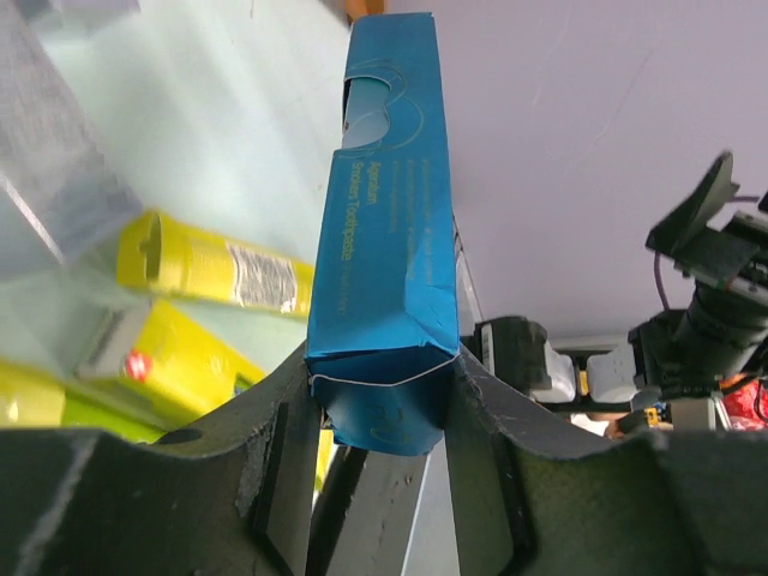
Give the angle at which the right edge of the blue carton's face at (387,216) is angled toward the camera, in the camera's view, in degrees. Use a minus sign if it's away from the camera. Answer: 4
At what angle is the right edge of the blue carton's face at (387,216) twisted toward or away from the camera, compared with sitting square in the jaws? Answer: Toward the camera by 2 degrees
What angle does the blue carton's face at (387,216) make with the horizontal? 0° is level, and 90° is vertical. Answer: 69 degrees
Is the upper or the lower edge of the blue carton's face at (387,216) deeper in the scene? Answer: The upper edge
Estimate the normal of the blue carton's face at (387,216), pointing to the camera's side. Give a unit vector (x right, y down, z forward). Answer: x=-0.05, y=-0.58, z=-0.81
